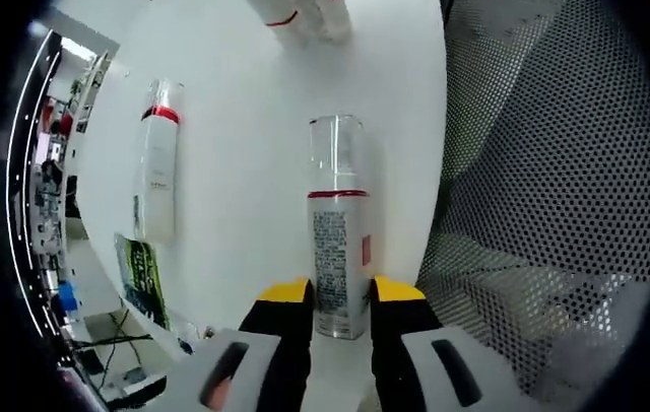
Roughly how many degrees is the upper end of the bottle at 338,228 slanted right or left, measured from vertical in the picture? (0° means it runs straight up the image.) left by 2 deg
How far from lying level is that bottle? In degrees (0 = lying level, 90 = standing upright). 2 deg
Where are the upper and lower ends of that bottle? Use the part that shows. 334,116 and 342,338
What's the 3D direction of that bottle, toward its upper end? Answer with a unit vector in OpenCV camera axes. [-0.04, -1.00, -0.03]
